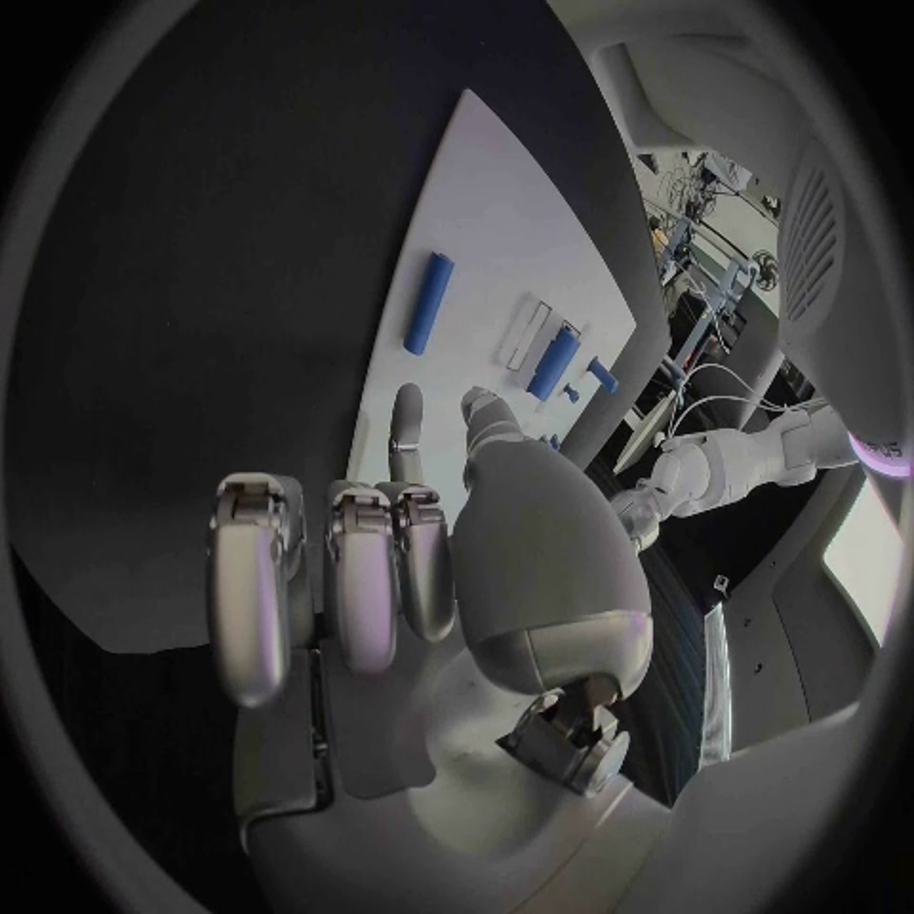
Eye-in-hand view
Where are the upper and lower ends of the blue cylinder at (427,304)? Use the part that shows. (444,256) and (412,353)
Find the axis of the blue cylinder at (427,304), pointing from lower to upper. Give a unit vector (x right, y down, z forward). [0.41, -0.71, -0.57]
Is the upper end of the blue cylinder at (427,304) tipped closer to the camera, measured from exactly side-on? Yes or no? Yes.
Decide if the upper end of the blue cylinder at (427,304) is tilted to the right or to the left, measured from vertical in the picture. Right.
